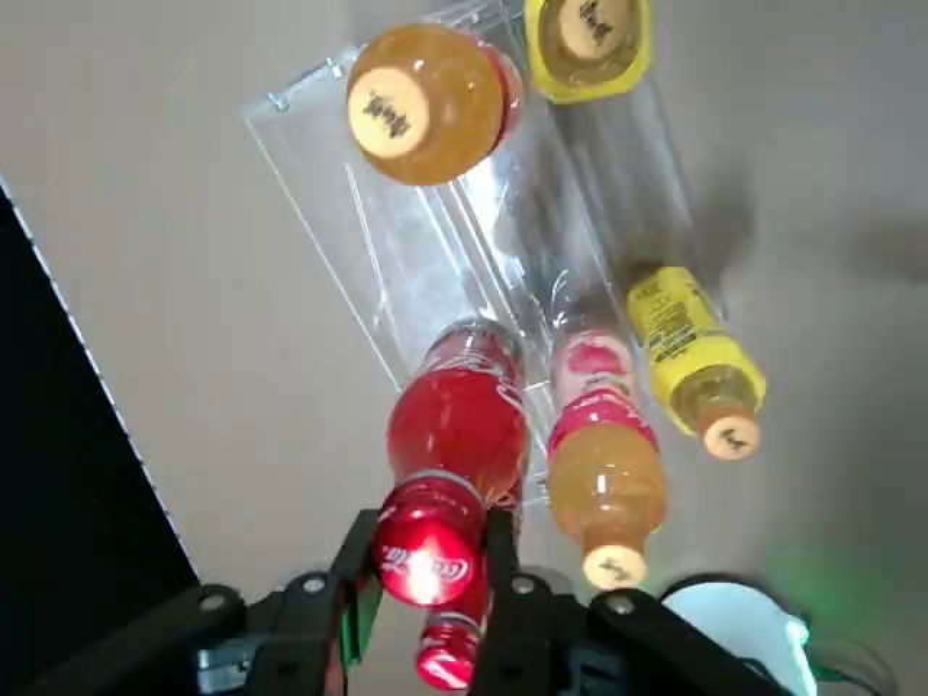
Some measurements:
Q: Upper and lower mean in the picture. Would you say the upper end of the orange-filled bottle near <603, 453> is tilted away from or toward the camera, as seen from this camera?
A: Away from the camera
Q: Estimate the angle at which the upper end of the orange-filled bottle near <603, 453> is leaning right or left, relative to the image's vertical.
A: 6° left
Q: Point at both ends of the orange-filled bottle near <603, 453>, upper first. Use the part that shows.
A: <590, 327> and <616, 589>
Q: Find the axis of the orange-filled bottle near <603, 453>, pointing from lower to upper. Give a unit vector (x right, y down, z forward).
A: (0.14, -0.53, 0.84)
